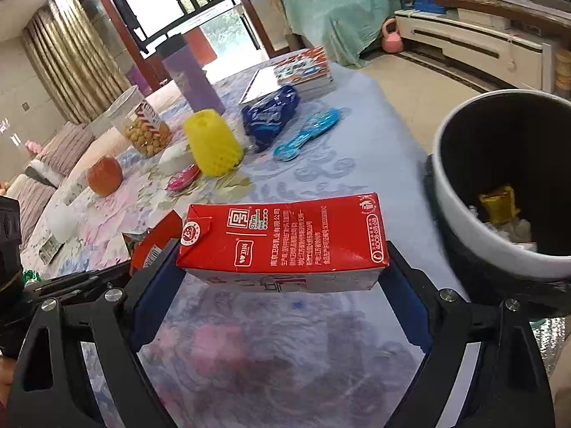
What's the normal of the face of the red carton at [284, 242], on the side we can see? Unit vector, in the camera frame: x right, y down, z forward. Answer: x=-0.10, y=-0.46, z=-0.88
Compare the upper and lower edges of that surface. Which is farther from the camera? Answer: Upper
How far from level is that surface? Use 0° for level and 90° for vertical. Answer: 22 deg
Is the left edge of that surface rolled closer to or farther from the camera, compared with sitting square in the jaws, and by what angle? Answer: 7 deg farther
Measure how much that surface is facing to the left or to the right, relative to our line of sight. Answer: 6 deg left
